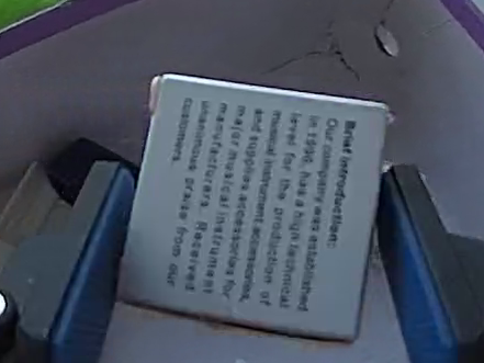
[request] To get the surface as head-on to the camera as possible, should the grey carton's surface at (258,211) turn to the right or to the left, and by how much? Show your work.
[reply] Normal (right, down, forward): (-0.09, -0.16, -0.98)
Result: Turn it right by 4 degrees
